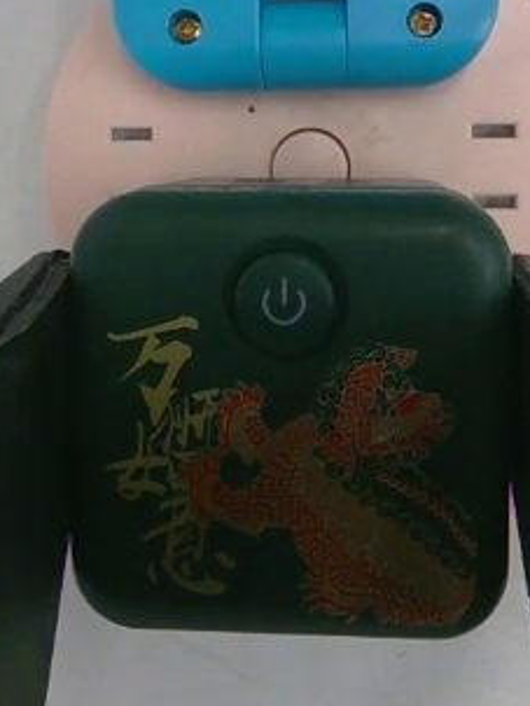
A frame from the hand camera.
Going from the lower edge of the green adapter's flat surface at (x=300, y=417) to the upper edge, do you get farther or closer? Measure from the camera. closer
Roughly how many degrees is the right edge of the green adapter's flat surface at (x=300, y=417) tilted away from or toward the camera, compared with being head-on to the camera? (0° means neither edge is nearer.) 5 deg toward the camera
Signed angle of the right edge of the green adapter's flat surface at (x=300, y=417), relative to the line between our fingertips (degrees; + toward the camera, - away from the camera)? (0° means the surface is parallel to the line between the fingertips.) 4
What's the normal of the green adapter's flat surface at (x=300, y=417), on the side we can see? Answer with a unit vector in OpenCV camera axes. x=-0.12, y=0.15, z=-0.98
